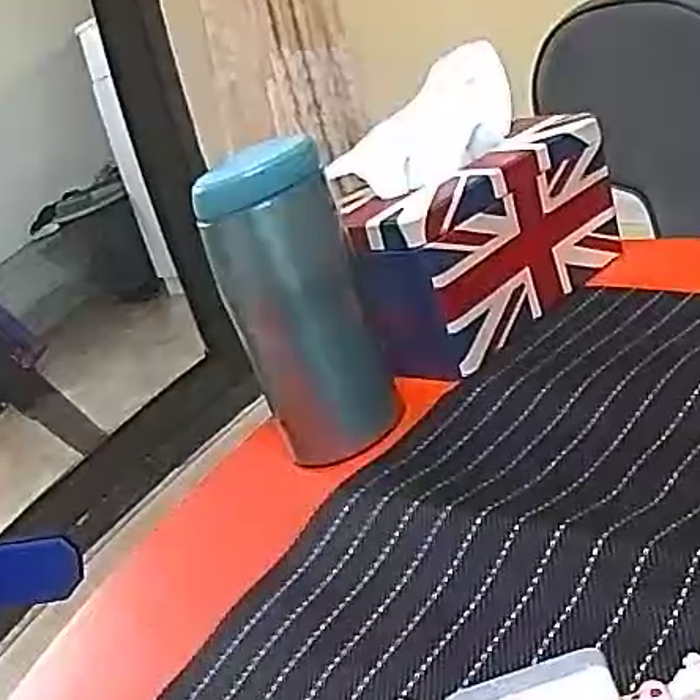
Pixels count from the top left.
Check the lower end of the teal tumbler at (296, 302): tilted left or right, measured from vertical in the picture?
Right
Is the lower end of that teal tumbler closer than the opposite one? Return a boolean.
False
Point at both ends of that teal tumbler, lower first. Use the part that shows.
(352, 455) and (249, 147)
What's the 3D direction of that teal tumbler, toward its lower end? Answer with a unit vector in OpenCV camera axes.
[0.33, 0.87, 0.37]
